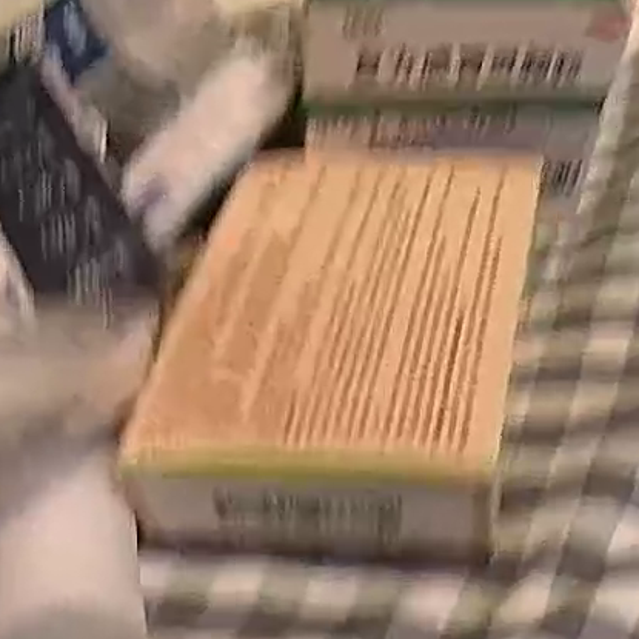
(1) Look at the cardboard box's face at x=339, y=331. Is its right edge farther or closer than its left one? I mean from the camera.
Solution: Closer
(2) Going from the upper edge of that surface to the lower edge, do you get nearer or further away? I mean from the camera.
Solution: Nearer
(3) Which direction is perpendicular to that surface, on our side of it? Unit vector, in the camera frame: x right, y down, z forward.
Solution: (-0.14, -0.73, -0.67)
